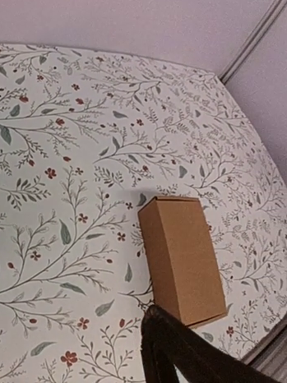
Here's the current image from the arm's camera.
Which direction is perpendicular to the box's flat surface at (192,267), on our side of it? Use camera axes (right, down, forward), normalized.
[0.53, -0.47, -0.71]
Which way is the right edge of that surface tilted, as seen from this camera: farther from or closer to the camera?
farther
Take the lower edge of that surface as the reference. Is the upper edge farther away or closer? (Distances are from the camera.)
farther away
